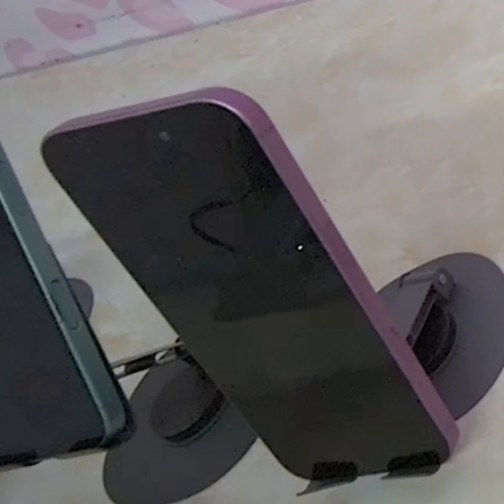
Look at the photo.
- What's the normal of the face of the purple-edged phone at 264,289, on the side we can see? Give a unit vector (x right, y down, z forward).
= [-0.50, 0.60, -0.63]
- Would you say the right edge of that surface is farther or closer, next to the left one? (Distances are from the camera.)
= closer
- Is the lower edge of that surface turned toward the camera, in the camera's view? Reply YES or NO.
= NO
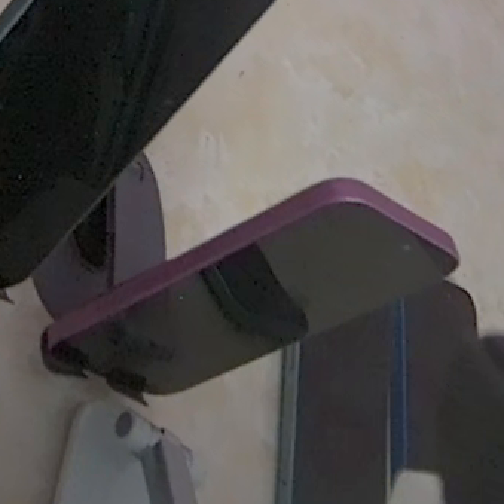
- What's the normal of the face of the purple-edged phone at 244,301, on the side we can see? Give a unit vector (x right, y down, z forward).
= [0.15, 0.89, -0.44]
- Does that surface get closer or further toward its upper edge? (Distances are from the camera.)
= closer
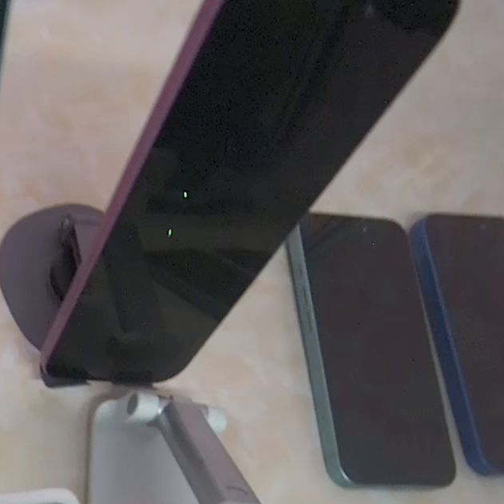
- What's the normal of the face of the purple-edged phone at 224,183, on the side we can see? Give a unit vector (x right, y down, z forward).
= [0.41, 0.64, -0.65]
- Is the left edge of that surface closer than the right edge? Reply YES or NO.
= YES
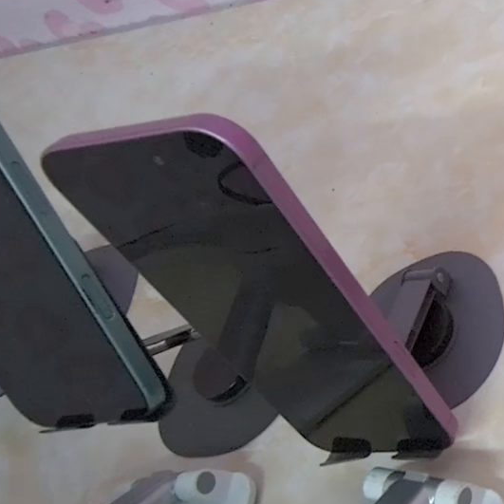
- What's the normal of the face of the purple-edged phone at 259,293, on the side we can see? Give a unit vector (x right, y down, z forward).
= [-0.50, 0.66, -0.55]
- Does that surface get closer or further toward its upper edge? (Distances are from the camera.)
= closer
